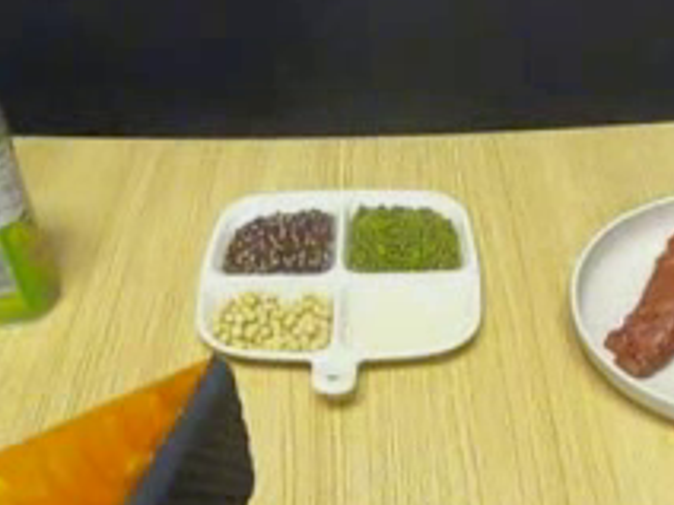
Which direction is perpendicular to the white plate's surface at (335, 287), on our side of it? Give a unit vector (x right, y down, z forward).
x=-0.09, y=-0.74, z=-0.67

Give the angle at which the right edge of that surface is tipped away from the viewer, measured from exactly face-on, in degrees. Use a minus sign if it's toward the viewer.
-8

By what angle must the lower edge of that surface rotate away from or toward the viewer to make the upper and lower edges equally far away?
turn it away from the viewer by 46°

